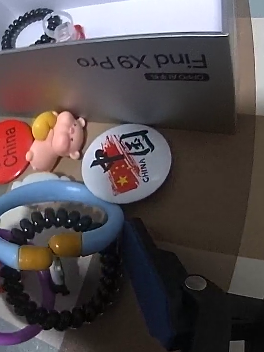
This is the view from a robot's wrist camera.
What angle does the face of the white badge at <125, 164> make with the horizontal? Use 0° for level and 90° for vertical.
10°
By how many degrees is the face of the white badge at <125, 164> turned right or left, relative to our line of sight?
left by 10°
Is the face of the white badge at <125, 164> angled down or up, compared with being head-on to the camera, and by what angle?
up by 26°
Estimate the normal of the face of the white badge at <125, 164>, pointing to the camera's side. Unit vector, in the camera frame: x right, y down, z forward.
[-0.14, -0.40, -0.91]
